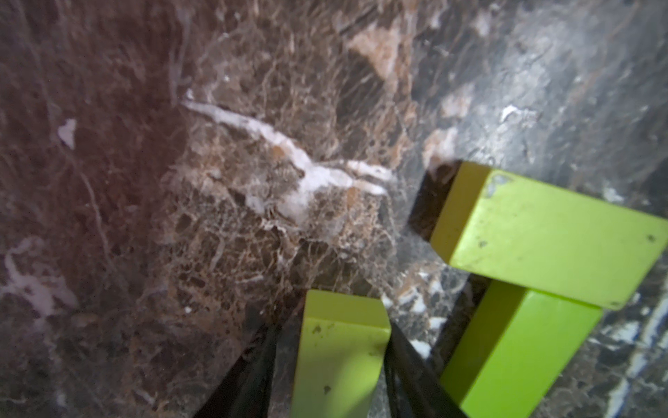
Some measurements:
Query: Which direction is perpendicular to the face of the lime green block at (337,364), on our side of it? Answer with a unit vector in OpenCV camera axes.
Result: (0.03, 0.30, -0.95)
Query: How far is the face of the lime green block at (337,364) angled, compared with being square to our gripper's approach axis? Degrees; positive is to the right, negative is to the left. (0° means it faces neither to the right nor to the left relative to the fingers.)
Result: 1
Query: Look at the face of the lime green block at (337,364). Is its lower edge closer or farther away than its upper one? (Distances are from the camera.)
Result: farther away
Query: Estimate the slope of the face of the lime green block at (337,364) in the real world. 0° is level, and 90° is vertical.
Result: 1°
